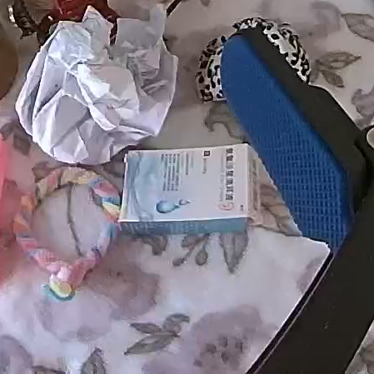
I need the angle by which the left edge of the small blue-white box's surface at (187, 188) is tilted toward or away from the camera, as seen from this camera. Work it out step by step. Normal (right, down, forward): (-0.02, -0.36, -0.93)
Result: Away from the camera by 1°.
